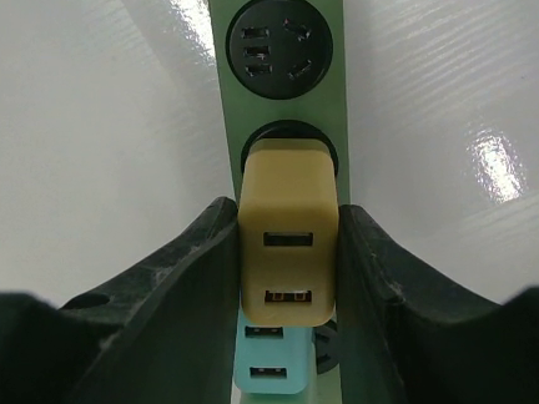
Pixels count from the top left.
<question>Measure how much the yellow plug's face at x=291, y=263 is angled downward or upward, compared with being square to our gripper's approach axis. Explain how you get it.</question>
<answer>Normal (right, down, forward): [-0.03, 0.42, -0.91]
Fingers: [0.04, -0.83, 0.55]
Result: up by 32°</answer>
